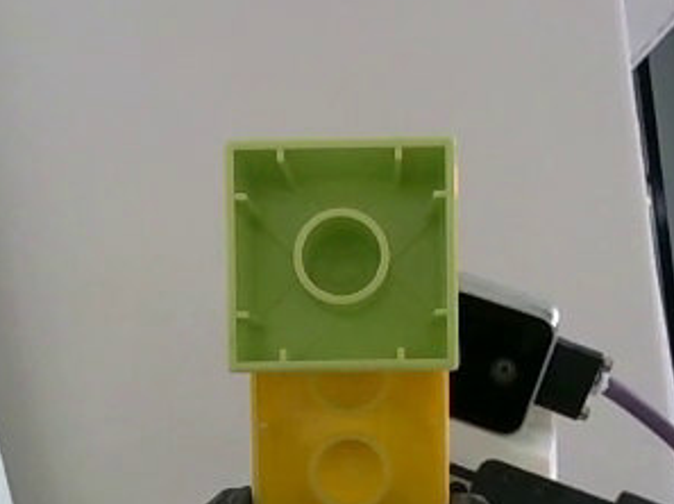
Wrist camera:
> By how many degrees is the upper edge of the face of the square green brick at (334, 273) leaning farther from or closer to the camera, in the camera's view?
farther from the camera by 11 degrees
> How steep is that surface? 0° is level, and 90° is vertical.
87 degrees
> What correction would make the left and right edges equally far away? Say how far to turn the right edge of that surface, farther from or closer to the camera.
turn it farther from the camera by 3 degrees
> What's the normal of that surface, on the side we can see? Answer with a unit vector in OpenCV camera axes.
(-0.04, -0.22, -0.97)
